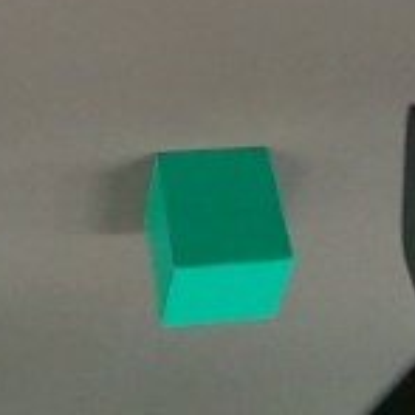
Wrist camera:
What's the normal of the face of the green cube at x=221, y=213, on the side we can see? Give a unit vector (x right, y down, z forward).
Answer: (0.12, -0.45, -0.89)
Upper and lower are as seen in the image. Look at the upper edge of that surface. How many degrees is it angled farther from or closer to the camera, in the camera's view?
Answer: Farther by 27 degrees.
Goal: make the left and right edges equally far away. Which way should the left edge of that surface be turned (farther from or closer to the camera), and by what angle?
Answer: Turn it farther from the camera by 8 degrees.
